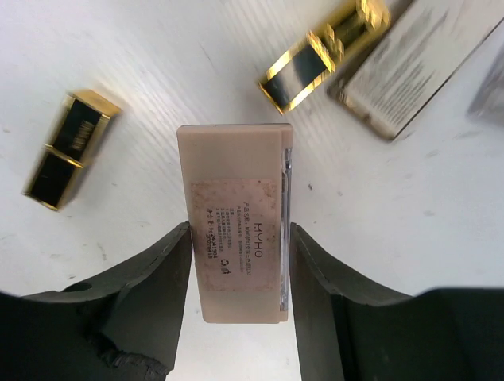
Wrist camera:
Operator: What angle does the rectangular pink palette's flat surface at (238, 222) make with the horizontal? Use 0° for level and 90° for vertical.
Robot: 1°
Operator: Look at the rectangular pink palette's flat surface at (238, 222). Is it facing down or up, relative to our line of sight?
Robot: down
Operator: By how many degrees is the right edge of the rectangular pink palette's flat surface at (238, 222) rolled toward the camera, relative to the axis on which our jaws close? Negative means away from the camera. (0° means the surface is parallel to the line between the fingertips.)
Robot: 1
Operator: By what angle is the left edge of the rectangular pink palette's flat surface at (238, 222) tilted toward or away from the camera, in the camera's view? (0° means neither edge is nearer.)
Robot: away by 4°
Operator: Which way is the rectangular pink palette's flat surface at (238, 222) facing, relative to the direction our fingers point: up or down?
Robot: up
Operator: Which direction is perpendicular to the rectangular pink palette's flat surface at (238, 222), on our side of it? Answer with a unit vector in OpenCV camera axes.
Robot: x=-0.03, y=0.39, z=-0.92
